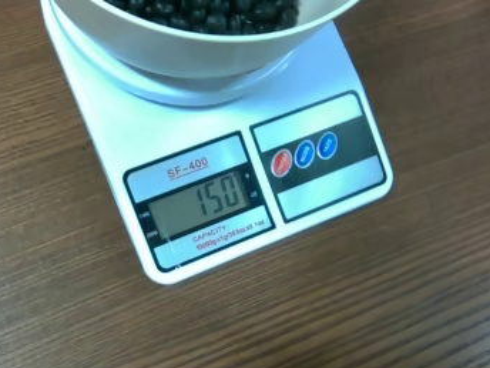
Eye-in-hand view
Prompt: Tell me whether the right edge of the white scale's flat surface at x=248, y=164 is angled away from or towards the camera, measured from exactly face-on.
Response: away

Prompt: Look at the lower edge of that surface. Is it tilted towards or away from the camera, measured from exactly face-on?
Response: towards

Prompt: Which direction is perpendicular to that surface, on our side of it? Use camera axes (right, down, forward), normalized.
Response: [0.32, -0.16, -0.94]

